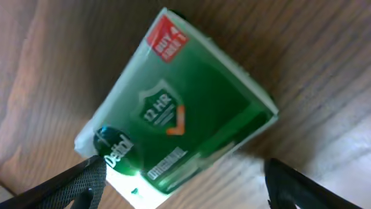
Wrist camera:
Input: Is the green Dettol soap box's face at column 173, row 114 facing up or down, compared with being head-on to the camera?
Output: Down
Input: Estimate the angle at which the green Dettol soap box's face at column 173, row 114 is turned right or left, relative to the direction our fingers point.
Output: 14° left
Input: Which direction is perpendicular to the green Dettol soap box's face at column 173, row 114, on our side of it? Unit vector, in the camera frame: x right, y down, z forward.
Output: [-0.24, 0.32, -0.92]
